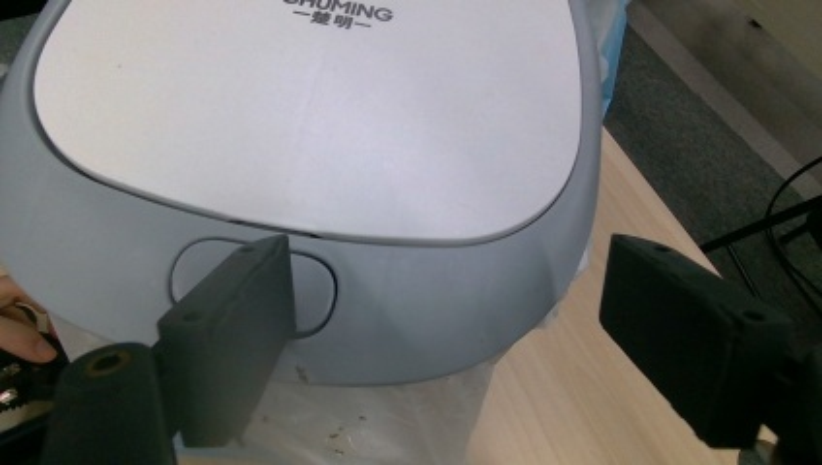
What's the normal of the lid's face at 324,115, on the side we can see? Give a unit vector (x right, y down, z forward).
(0.09, -0.40, -0.91)
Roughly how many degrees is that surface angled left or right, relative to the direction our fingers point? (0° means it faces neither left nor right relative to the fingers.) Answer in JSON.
{"direction": "right", "degrees": 6}
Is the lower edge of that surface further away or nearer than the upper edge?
Nearer
